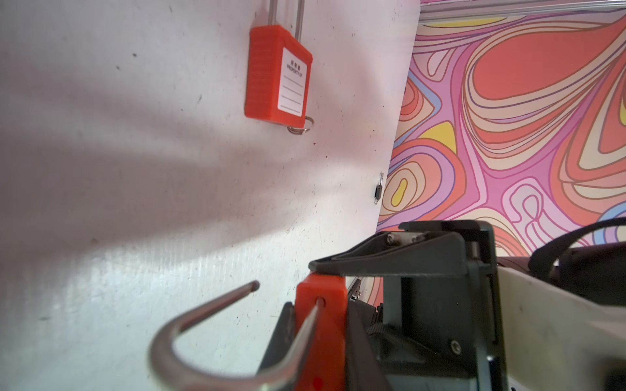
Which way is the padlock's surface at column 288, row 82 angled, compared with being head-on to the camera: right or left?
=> right
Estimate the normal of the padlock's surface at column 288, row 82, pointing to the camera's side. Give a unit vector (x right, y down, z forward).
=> (0.87, 0.23, -0.43)
